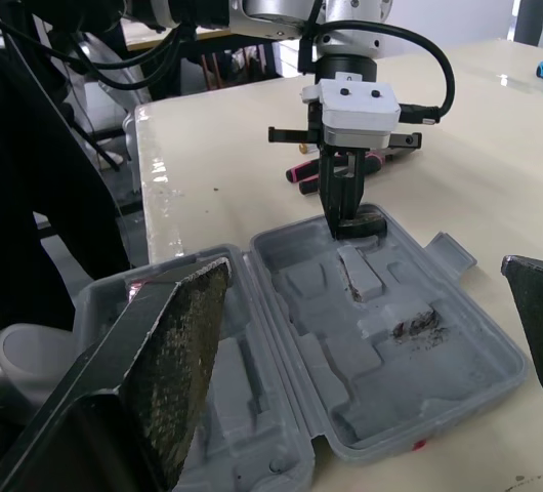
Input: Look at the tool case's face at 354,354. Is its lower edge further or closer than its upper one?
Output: Closer.
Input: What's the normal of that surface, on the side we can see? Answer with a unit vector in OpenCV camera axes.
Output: [-0.19, -0.78, -0.60]
